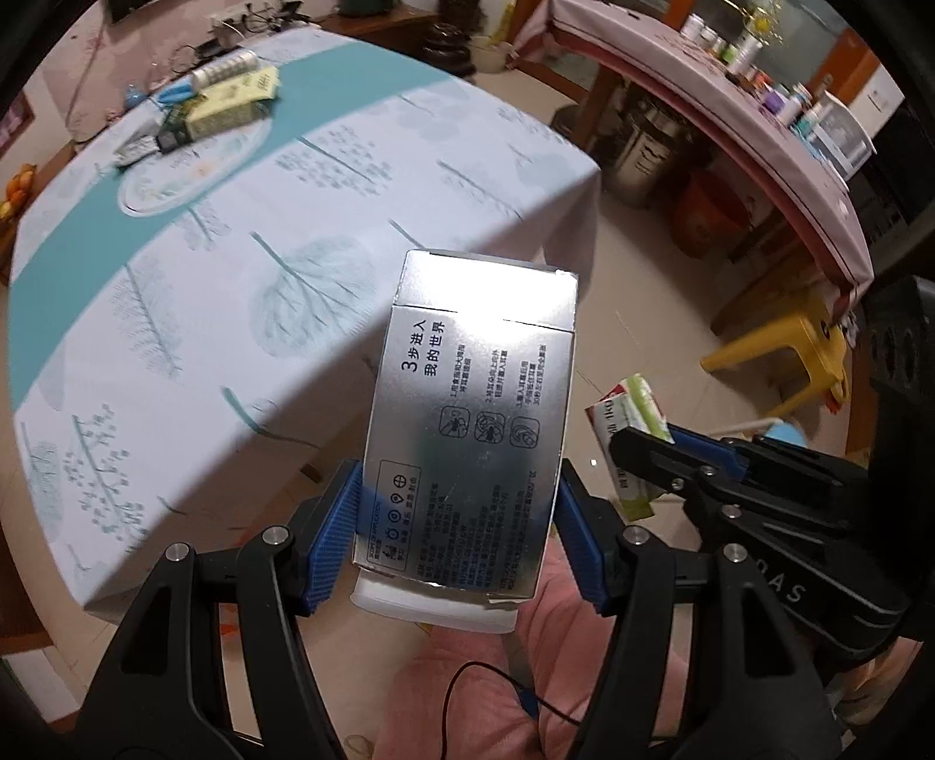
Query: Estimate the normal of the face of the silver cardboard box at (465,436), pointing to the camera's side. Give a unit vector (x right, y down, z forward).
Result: (-0.03, -0.17, -0.98)
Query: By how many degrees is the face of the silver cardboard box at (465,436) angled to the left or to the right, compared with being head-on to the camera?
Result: 2° to the left
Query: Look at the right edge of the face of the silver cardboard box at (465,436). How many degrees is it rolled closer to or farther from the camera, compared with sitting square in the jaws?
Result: 4° closer to the camera
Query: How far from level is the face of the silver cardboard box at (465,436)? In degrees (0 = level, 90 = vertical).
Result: 14°
